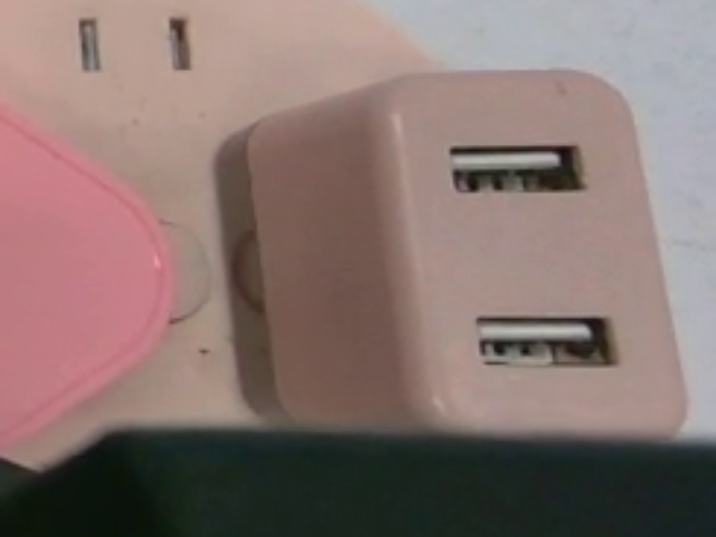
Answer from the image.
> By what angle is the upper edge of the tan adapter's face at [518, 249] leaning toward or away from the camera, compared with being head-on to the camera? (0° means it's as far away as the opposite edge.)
11 degrees away from the camera
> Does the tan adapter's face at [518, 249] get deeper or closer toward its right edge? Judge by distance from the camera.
Deeper
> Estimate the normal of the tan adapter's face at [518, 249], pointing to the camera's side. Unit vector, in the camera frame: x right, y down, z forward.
[0.45, -0.14, -0.88]
